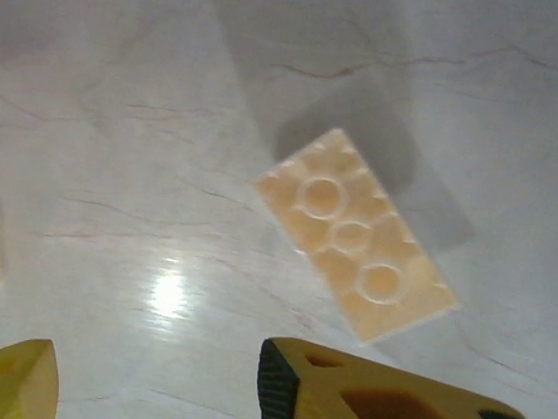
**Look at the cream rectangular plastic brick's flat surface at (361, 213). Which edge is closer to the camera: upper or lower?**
The upper edge.

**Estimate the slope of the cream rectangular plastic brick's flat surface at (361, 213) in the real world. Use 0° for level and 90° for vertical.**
1 degree.

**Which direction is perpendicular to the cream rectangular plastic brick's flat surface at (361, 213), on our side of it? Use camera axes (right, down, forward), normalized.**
(-0.10, 0.32, -0.94)

